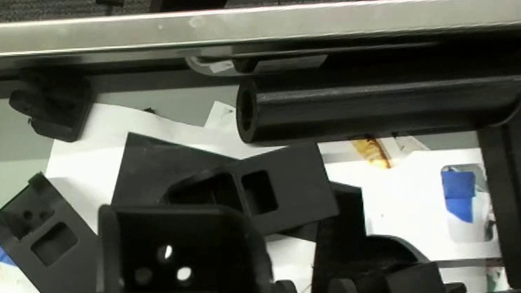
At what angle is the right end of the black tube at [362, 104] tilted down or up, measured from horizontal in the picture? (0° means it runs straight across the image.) 3 deg up
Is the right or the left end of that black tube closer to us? Left
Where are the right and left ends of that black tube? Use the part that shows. [520, 95] and [236, 112]
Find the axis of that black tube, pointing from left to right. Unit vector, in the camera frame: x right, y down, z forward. (0.94, -0.02, 0.33)
